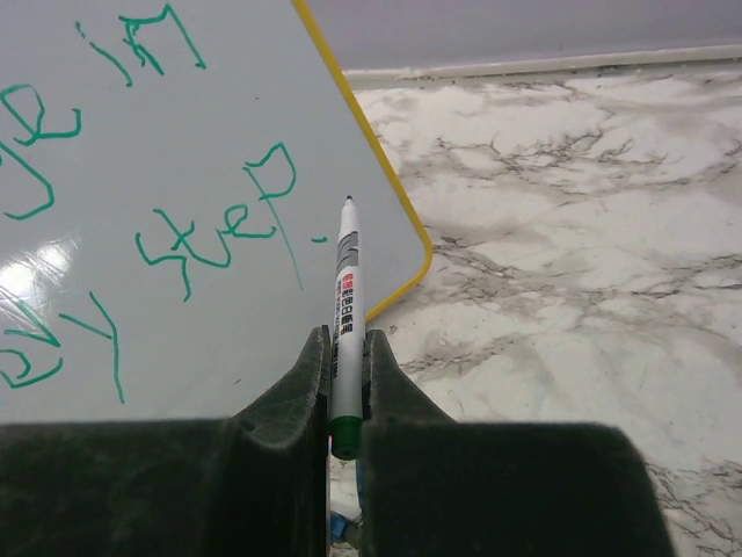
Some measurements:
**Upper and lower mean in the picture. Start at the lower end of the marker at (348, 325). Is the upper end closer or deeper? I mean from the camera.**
deeper

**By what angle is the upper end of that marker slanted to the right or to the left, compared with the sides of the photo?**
0°

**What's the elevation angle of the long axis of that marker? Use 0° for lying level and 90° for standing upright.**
24°

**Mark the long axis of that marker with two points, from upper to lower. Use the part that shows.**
(349, 196) and (347, 460)

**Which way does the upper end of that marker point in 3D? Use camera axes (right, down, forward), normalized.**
[-0.04, -0.54, 0.84]

